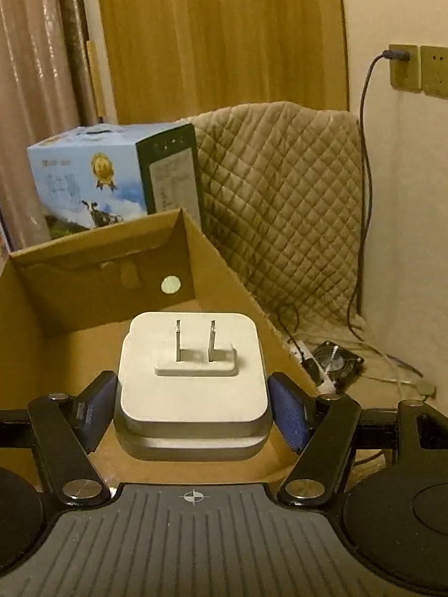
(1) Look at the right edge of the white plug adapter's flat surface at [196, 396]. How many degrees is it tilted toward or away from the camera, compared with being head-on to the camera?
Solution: 2° away.
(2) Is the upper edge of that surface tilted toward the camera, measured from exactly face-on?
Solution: No.
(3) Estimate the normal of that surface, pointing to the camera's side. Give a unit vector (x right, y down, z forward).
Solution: x=0.07, y=-0.75, z=-0.66
